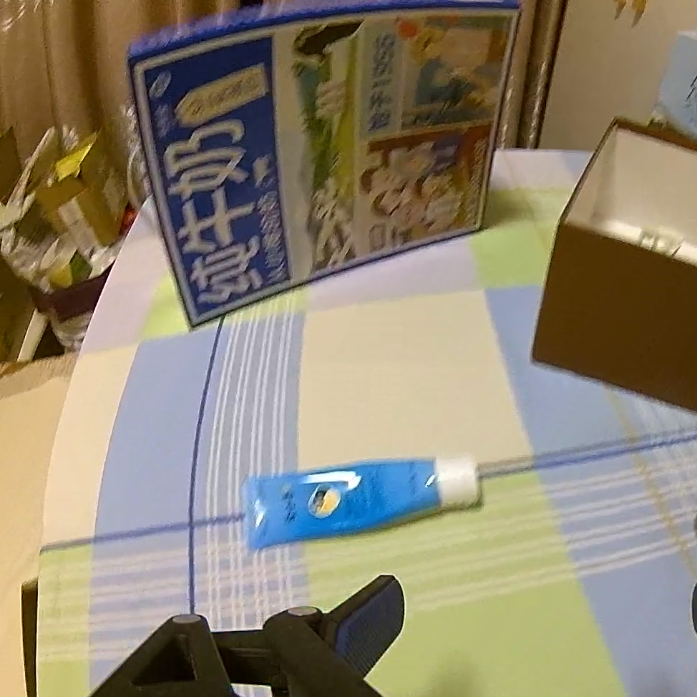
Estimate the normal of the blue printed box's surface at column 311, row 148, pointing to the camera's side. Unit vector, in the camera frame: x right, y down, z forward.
[0.40, 0.62, -0.68]

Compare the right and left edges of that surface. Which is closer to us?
Left.

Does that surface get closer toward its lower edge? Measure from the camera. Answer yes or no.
No.

